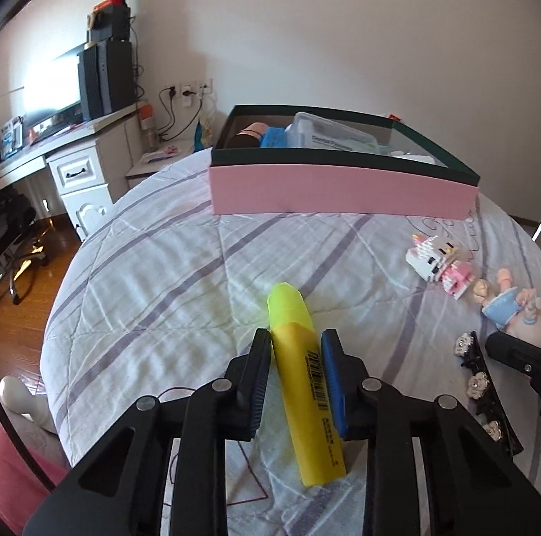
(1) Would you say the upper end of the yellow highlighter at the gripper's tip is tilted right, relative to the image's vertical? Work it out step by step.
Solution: Ends: upper x=283, y=282; lower x=324, y=483
Result: Nope.
